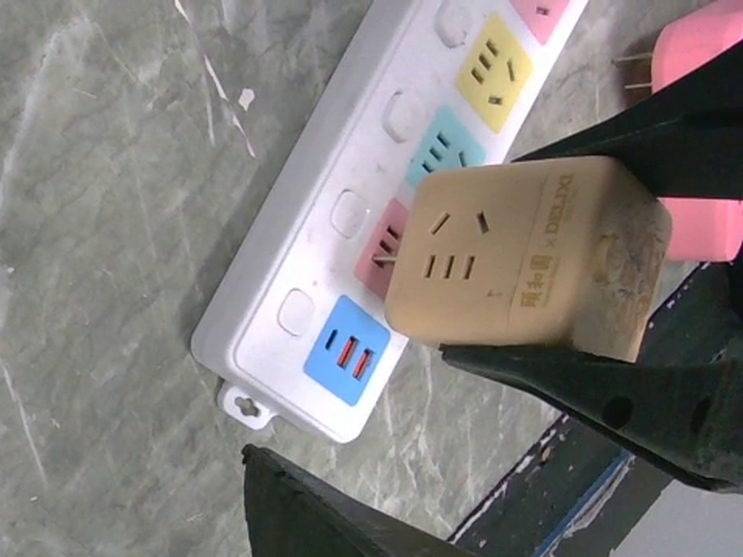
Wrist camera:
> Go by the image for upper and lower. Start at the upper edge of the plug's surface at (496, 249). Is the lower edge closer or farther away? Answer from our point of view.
Closer
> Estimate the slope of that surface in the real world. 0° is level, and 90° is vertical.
80°
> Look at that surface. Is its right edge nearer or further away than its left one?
Nearer
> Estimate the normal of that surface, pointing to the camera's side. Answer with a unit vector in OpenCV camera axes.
x=-0.49, y=-0.29, z=-0.82
